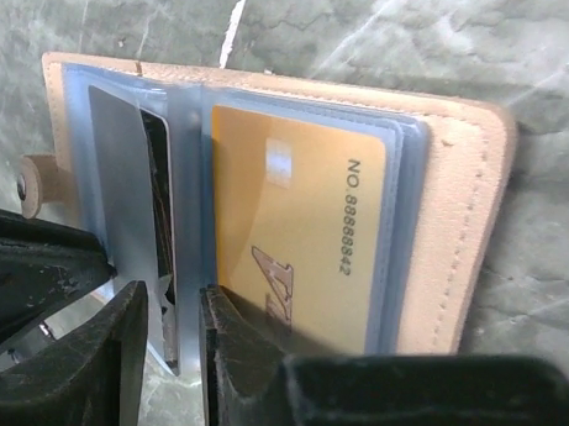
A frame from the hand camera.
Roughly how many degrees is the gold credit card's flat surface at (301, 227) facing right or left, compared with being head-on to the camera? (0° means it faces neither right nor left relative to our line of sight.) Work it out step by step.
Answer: Normal (right, down, forward): [-0.66, 0.25, -0.71]
Result: Left by 42°
